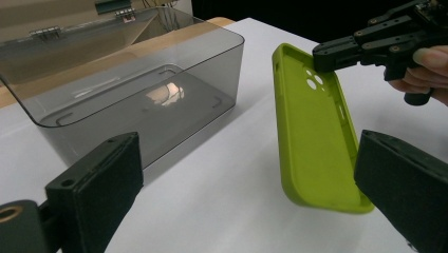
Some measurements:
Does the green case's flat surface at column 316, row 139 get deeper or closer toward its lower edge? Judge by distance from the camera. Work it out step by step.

Normal (right, down, forward): x=0.41, y=-0.48, z=-0.78
Result: closer

